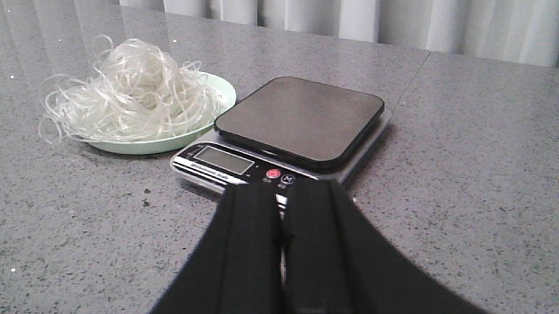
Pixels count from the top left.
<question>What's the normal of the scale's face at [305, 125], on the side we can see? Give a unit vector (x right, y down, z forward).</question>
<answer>[-0.02, -0.82, -0.57]</answer>
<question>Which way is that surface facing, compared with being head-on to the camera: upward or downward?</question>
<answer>up</answer>
